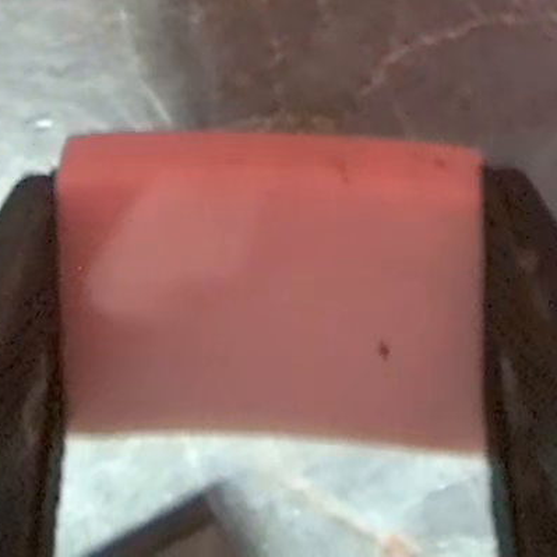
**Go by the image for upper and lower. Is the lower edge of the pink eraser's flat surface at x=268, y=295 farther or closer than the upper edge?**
Farther.

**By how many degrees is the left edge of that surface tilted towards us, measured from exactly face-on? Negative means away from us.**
-2

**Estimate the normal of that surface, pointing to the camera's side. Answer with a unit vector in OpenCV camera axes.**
(-0.02, 0.41, -0.91)

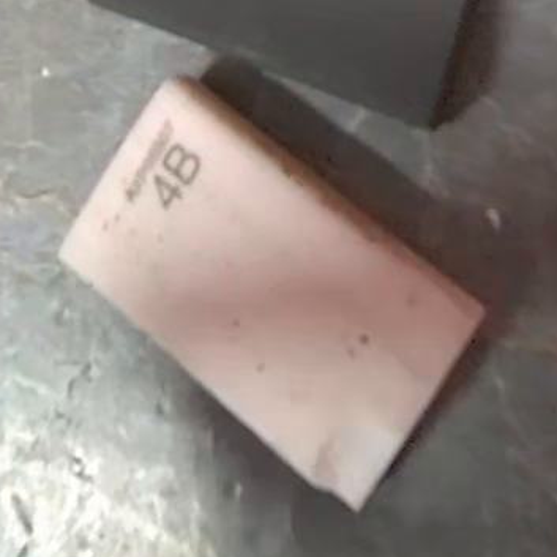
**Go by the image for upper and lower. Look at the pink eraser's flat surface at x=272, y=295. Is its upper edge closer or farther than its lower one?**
Closer.

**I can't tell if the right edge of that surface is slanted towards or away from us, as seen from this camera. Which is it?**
Towards us.

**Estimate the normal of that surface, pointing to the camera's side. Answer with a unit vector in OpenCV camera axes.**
(-0.31, 0.14, -0.94)

